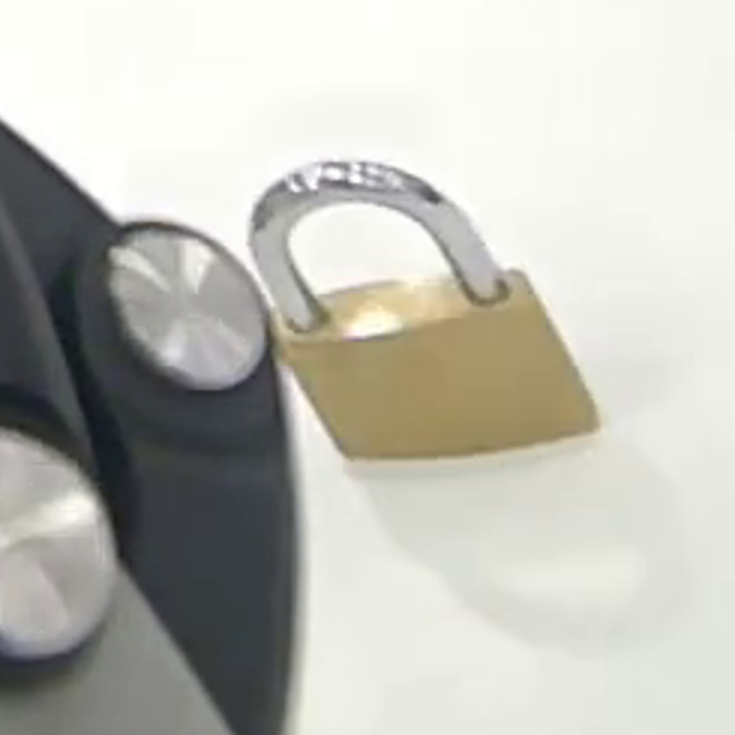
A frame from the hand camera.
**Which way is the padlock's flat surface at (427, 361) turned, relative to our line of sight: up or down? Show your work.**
Normal (right, down, forward): [-0.02, 0.69, -0.73]
Result: down

